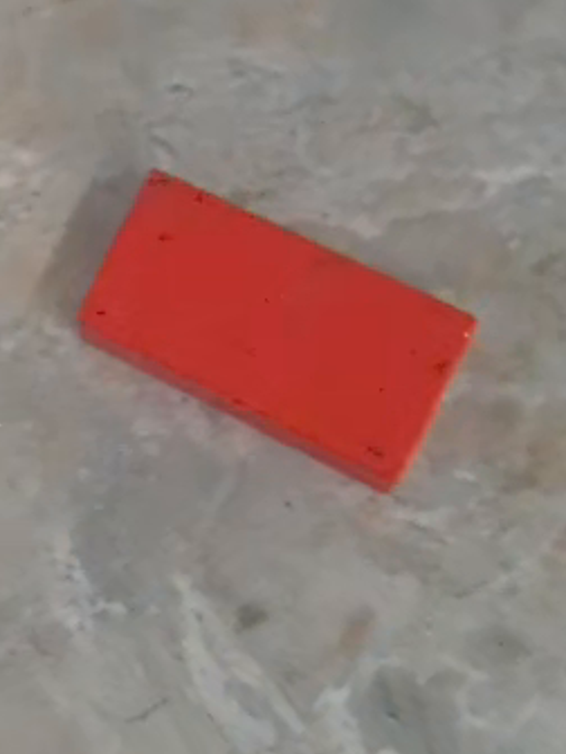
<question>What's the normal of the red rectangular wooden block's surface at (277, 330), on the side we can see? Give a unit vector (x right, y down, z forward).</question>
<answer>[0.02, -0.20, -0.98]</answer>
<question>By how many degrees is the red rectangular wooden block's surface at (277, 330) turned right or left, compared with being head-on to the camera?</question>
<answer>1 degree right</answer>
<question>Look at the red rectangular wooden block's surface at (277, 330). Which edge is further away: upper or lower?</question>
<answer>upper</answer>
